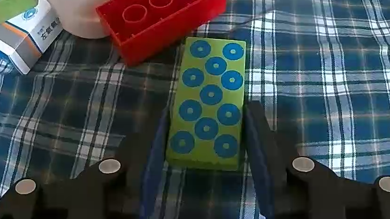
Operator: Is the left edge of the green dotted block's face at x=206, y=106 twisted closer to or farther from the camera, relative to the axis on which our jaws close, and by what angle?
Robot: farther from the camera by 1 degree
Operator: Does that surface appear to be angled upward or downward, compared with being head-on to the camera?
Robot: upward
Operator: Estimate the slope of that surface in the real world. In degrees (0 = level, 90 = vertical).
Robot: 1 degree
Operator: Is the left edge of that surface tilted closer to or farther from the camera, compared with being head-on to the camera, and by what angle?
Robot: farther from the camera by 2 degrees
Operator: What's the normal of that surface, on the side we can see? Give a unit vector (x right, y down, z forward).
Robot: x=-0.06, y=-0.39, z=-0.92
